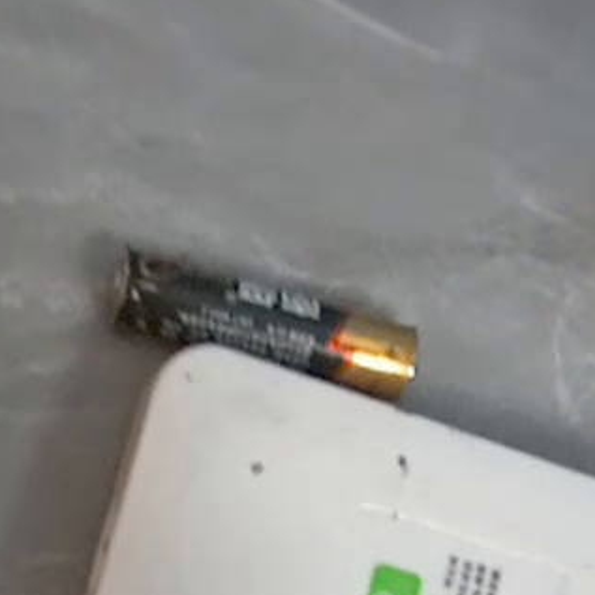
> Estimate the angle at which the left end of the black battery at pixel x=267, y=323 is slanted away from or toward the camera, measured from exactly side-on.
Toward the camera by 7°
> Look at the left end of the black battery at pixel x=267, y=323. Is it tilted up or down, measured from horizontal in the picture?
Up
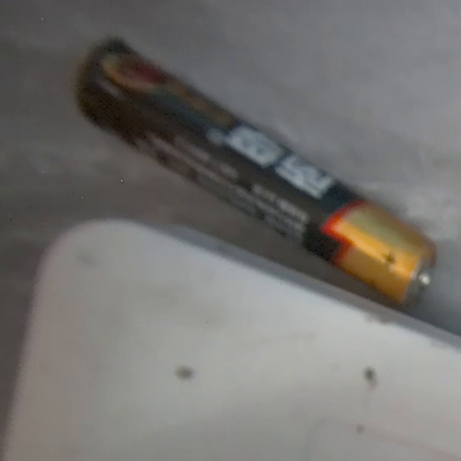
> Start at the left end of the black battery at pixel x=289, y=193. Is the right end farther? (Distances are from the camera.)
No
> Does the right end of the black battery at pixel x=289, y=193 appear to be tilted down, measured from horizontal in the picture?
Yes
